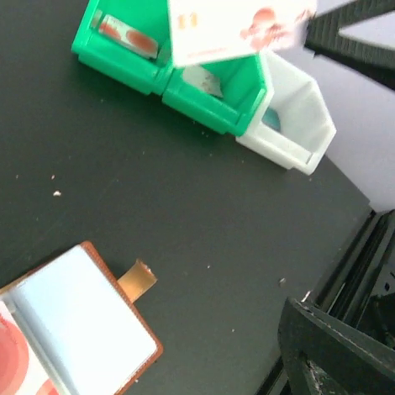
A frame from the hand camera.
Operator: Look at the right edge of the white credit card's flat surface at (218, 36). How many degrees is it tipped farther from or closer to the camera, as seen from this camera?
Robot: Closer to the camera by 4 degrees.
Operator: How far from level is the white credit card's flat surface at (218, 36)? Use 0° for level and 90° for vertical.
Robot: 70 degrees.
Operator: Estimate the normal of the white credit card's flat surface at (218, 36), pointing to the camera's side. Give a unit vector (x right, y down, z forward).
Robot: [-0.13, 0.33, -0.94]
